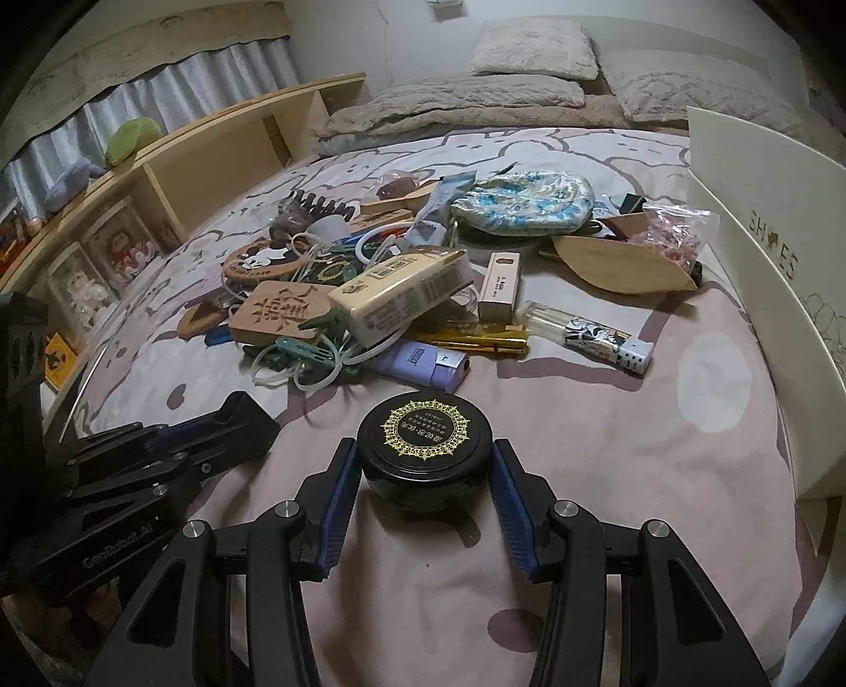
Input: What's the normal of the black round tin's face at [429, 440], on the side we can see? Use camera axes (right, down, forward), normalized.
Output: x=-0.05, y=-0.84, z=-0.54
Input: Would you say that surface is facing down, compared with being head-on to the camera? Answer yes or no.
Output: No.
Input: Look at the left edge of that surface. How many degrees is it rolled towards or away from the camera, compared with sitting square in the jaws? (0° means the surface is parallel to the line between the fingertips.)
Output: Away from the camera by 3°.
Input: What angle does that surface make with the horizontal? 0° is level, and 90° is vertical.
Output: 16°.
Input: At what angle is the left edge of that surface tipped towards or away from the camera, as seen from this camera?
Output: Away from the camera by 3°.
